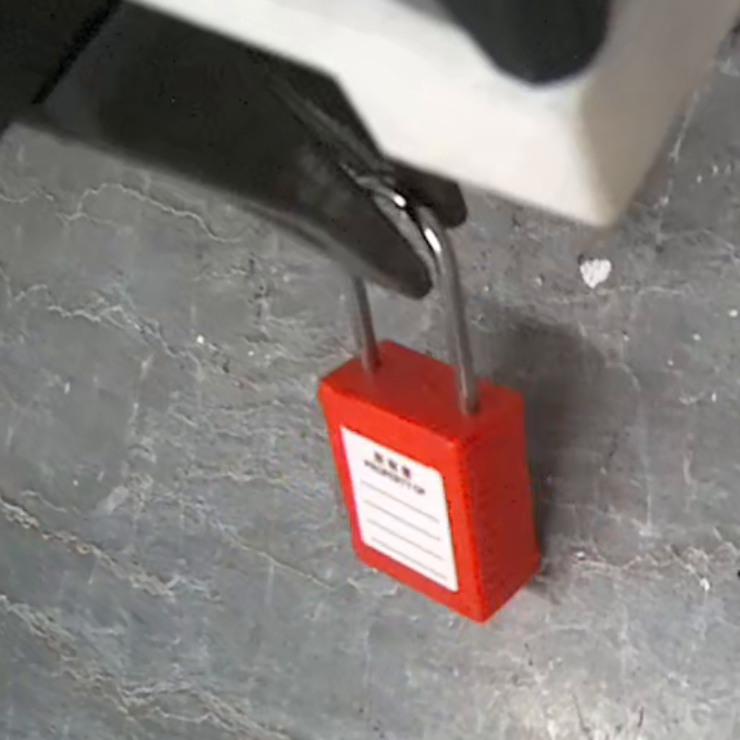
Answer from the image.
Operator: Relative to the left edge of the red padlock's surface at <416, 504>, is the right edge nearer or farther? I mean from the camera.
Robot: nearer
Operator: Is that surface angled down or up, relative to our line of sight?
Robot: down
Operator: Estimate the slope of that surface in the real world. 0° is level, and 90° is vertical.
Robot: 30°
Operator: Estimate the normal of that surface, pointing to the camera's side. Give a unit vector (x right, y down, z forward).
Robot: (-0.70, 0.36, -0.62)
